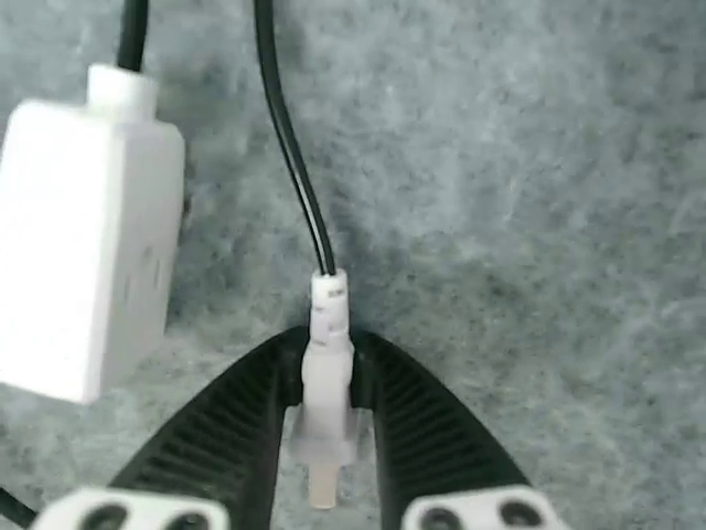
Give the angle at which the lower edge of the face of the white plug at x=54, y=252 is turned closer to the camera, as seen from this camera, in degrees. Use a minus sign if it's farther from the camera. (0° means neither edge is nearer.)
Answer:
-14
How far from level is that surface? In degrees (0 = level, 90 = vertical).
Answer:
5 degrees.
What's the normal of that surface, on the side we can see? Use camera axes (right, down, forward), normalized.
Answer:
[0.06, 0.23, -0.97]
